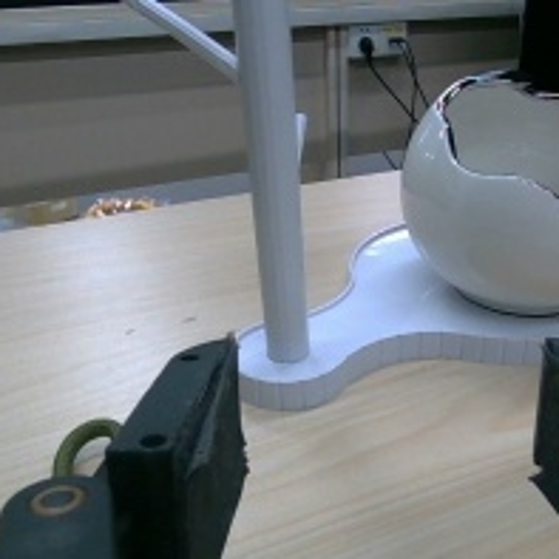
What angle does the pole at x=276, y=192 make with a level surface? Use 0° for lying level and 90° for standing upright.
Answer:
89 degrees
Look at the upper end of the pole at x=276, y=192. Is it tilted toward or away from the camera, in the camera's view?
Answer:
Toward the camera
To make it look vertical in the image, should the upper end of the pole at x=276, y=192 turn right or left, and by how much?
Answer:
Turn it right by 5 degrees
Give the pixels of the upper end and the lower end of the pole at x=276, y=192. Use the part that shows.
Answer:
x=259, y=0 and x=291, y=362
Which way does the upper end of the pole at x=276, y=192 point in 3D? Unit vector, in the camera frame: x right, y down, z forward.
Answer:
x=-0.08, y=-0.89, z=-0.45
